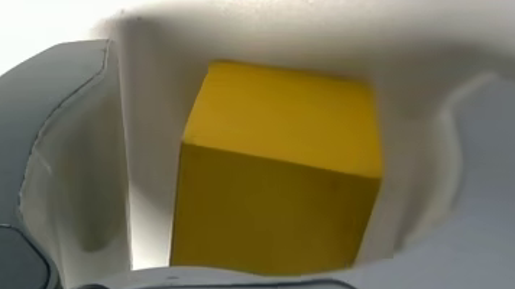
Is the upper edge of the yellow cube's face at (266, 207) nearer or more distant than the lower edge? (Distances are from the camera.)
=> nearer
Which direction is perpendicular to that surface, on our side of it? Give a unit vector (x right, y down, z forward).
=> (-0.10, 0.49, -0.87)
